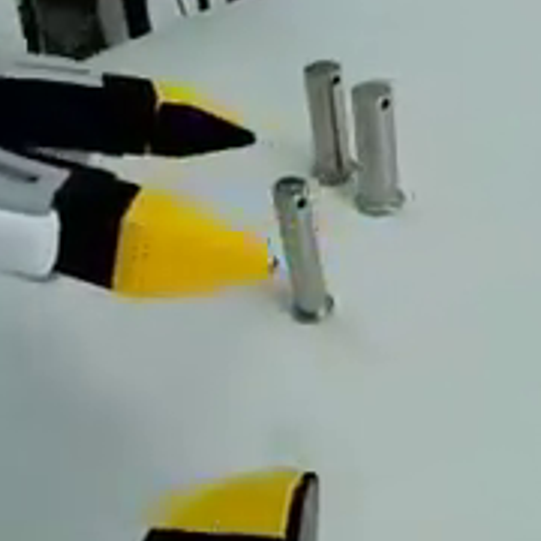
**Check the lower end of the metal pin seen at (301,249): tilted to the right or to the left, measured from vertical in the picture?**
To the right.

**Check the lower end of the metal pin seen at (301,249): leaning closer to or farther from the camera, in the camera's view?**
Farther from the camera.

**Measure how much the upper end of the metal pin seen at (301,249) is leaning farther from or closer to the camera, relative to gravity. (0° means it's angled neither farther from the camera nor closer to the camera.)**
1 deg farther from the camera.

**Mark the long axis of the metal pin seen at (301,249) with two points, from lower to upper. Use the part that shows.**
(315,320) and (288,177)

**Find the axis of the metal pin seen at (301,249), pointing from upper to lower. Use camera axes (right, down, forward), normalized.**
[0.18, 0.77, 0.61]

